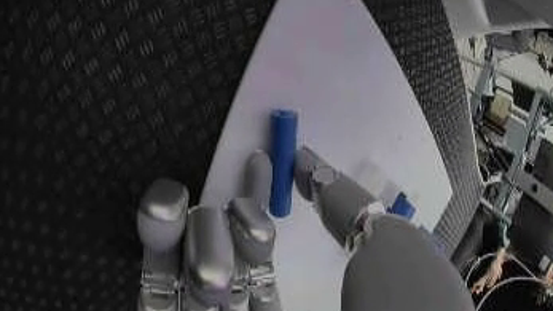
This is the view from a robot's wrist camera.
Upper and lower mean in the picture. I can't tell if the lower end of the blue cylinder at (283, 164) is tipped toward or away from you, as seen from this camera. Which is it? Away.
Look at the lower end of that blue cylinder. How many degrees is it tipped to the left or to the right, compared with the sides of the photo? 1 degree left.
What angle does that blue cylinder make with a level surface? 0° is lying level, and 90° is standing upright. 6 degrees.
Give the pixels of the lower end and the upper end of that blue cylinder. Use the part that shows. (282, 217) and (284, 110)
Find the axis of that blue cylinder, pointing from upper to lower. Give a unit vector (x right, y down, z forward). (-0.01, 0.88, 0.48)
